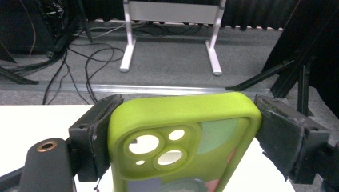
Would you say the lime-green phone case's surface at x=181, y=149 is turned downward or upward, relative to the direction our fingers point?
downward
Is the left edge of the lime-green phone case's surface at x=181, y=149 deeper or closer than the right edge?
closer
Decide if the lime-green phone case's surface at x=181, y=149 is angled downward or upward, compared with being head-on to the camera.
downward
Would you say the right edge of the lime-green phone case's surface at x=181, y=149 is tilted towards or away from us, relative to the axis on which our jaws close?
away from us
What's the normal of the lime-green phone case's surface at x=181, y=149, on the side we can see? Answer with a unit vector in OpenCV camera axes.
[0.23, 0.54, -0.81]
